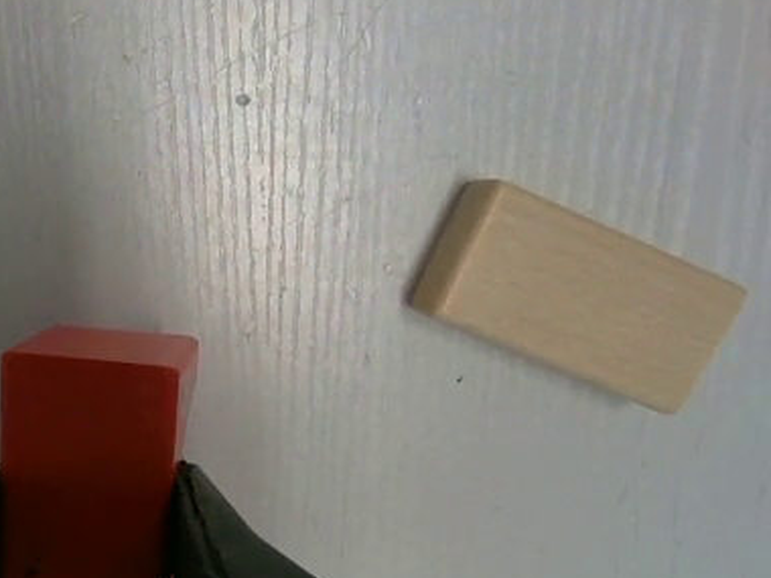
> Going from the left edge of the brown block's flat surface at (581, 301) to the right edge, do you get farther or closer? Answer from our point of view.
Farther.
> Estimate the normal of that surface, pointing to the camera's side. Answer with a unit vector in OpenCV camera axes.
x=0.32, y=0.11, z=-0.94
